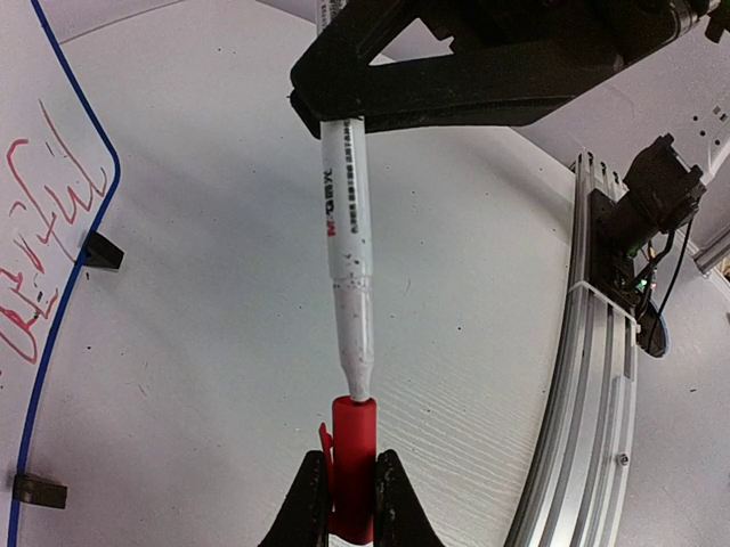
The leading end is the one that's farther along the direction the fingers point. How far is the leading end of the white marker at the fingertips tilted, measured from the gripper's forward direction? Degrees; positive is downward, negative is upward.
-64
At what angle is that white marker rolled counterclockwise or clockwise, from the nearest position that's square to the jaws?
4° CCW.
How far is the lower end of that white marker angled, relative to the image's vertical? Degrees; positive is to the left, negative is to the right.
-3
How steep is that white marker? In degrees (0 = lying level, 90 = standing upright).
32°.
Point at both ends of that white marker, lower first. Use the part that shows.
(359,401) and (342,120)
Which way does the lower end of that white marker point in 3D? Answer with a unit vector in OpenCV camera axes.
x=0.06, y=1.00, z=0.01
